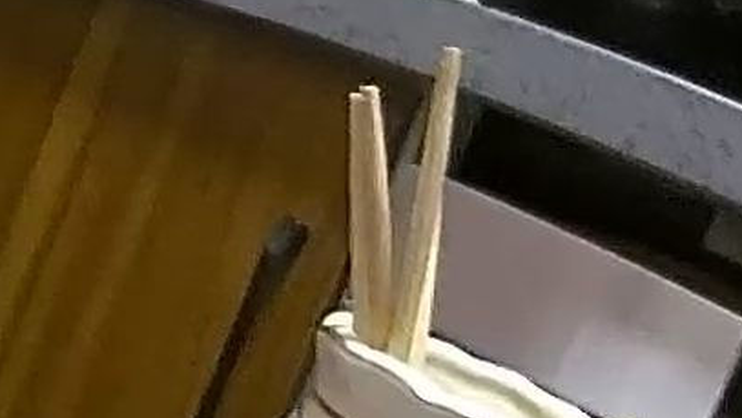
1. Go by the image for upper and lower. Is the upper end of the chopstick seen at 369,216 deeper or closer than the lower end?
closer
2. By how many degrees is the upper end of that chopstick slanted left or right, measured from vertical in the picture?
2 degrees left
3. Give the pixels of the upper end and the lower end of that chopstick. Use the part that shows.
364,86 and 372,345
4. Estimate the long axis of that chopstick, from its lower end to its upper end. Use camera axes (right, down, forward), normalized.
[-0.02, -0.98, -0.21]
